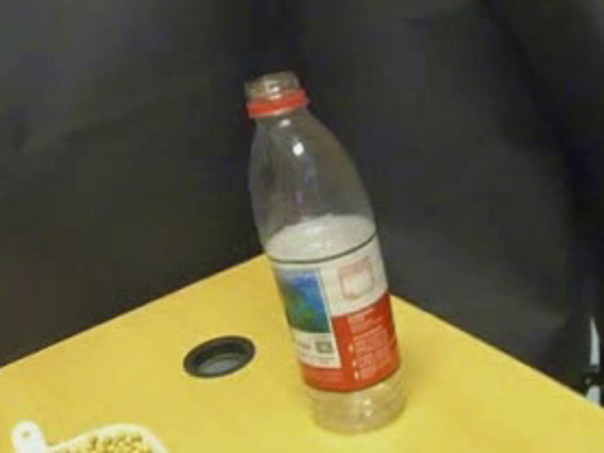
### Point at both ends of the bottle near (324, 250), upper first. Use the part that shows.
(274, 73) and (361, 430)

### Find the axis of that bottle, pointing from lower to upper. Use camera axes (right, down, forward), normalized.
x=-0.21, y=-0.96, z=-0.16

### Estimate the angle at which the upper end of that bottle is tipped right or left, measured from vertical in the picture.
Left by 14 degrees.

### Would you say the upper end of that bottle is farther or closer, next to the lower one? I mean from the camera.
Closer.

